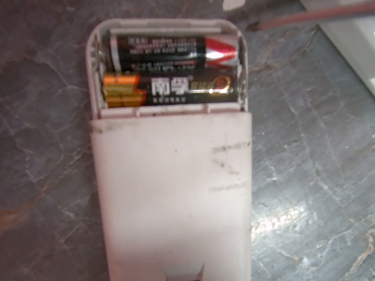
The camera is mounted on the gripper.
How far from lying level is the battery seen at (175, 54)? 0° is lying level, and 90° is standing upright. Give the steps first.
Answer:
Ends: right (238, 52); left (111, 56)
Axis, left to right (right, down, forward): x=0.99, y=-0.05, z=0.11
Up: x=0.12, y=-0.04, z=-0.99
Result: 1°
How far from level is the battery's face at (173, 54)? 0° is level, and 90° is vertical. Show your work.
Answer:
Normal (right, down, forward): x=0.11, y=-0.02, z=-0.99
Up: x=0.12, y=-0.04, z=-0.99
Result: 2°
